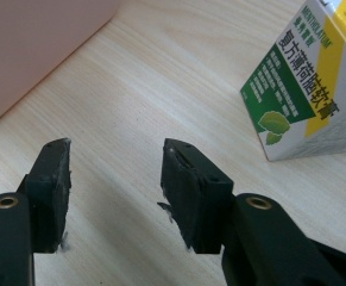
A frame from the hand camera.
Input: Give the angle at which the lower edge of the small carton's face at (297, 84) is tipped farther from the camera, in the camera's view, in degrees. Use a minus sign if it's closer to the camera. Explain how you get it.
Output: Normal (right, down, forward): (-0.94, 0.13, -0.31)
Result: 6
